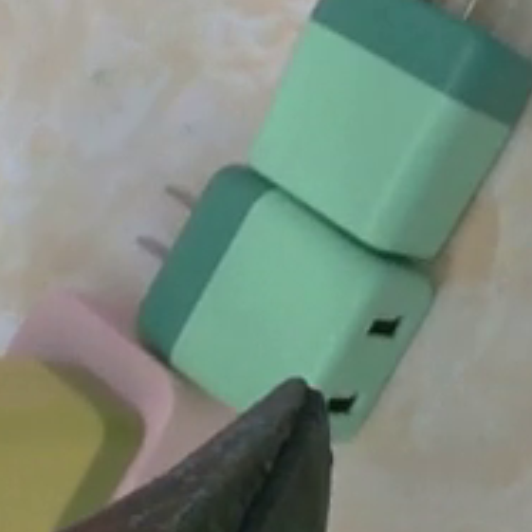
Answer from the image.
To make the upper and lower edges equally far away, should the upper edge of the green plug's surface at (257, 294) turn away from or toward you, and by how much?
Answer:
turn it toward me by 6°
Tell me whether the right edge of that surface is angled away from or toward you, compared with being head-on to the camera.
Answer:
toward
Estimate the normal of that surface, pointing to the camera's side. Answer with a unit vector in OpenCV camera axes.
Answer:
(-0.52, -0.11, -0.85)
